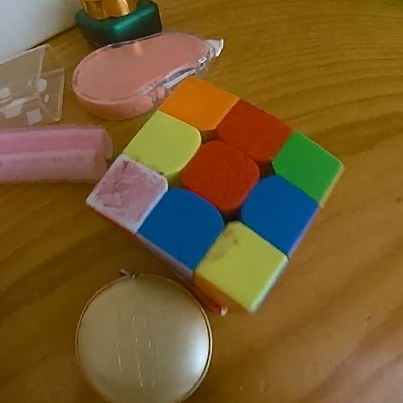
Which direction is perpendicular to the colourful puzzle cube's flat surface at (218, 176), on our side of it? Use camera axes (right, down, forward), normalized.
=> x=0.00, y=-0.35, z=-0.94
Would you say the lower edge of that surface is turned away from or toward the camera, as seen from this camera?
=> toward
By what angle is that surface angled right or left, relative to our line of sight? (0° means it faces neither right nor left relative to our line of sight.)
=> right by 3°
